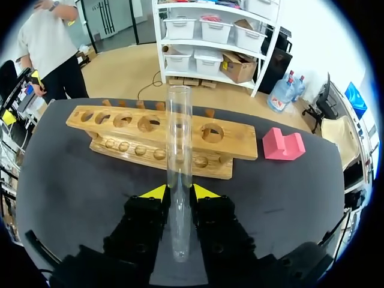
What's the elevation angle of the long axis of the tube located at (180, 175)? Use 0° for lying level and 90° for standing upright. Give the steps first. Ends: upper (180, 86); lower (181, 261)
Axis, lower to upper (right, down, forward): x=0.00, y=-1.00, z=-0.04
Up: x=0.06, y=-0.46, z=-0.89
Result: 30°.
